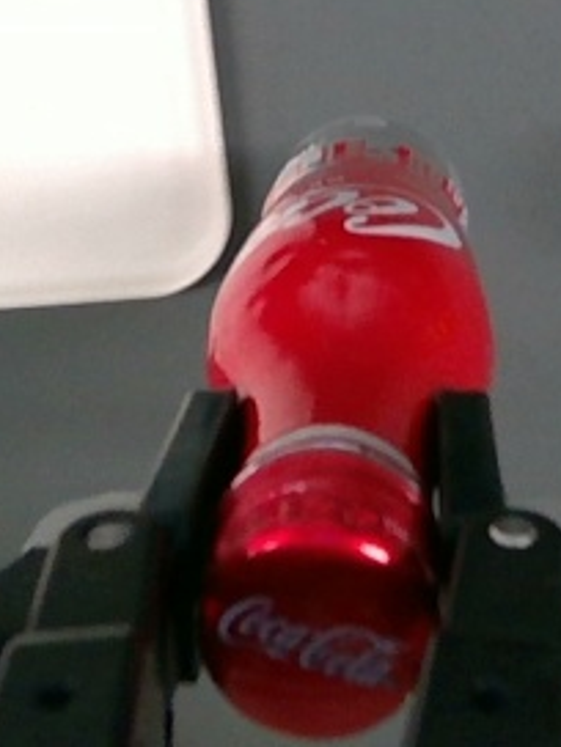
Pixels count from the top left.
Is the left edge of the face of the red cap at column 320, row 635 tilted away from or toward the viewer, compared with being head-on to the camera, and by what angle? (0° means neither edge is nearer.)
4° away
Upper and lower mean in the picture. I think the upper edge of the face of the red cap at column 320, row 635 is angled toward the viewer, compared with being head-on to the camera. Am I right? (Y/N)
Y
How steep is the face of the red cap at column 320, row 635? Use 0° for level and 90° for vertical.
11°
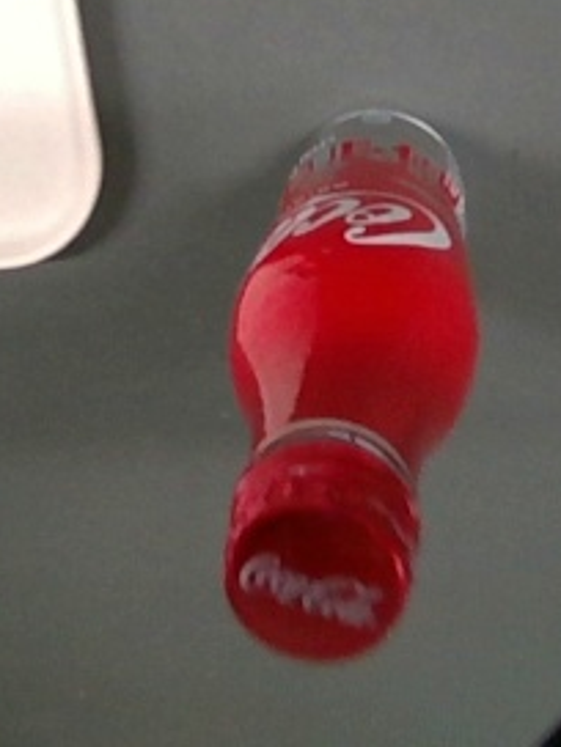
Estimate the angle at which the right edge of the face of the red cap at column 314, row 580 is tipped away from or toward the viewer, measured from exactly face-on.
10° toward
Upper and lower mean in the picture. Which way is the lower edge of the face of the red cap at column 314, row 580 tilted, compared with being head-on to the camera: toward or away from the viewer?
Away
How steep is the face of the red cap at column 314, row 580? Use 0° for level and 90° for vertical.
14°
